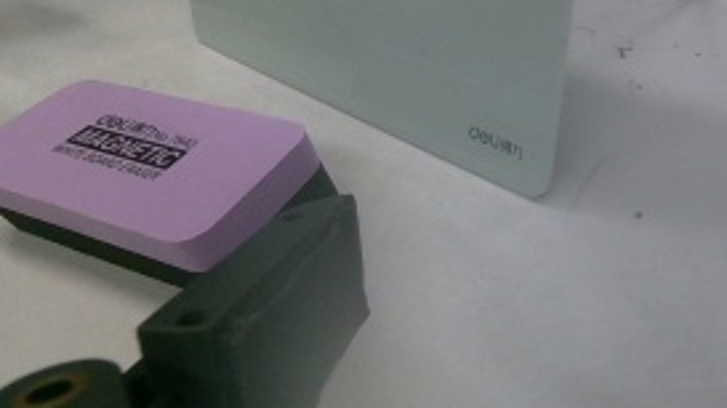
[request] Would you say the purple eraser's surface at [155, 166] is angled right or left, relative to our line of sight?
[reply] left
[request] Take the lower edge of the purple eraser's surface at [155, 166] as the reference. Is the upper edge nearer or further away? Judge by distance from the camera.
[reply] further away
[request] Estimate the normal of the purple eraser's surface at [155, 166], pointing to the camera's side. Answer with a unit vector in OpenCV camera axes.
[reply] (-0.33, -0.67, -0.67)
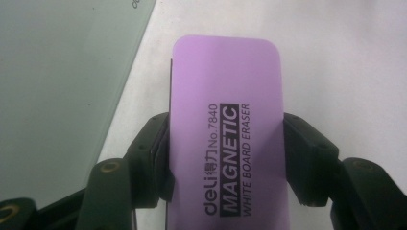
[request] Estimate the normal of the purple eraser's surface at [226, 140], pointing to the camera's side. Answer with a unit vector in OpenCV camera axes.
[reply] (0.12, -0.18, -0.98)
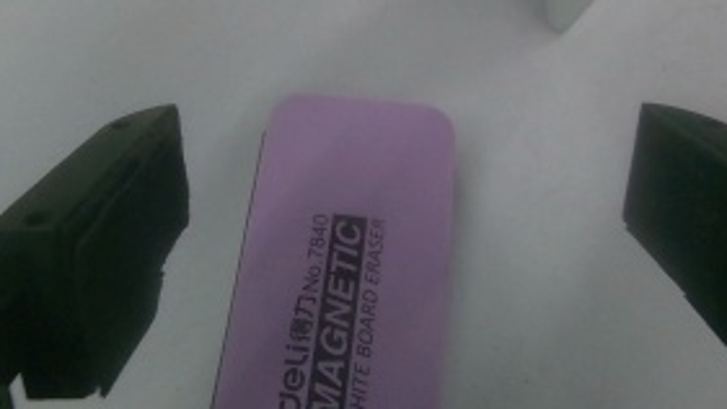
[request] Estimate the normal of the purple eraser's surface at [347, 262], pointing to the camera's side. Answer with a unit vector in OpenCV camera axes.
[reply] (-0.01, -0.21, -0.98)
